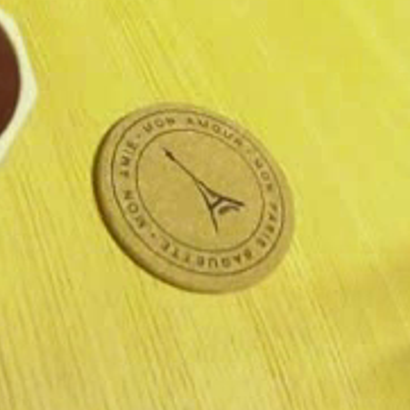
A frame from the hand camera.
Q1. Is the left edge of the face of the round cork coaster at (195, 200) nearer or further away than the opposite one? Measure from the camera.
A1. Nearer.

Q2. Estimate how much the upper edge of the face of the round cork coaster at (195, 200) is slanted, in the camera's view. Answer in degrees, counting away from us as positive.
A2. 28

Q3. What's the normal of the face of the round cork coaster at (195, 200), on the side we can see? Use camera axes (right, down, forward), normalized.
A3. (0.48, -0.41, -0.78)

